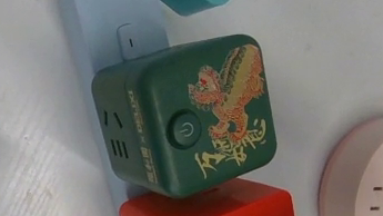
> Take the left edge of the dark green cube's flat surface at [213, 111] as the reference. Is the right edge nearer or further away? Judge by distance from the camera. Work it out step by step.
Normal (right, down, forward): x=0.52, y=0.00, z=-0.85
Result: further away
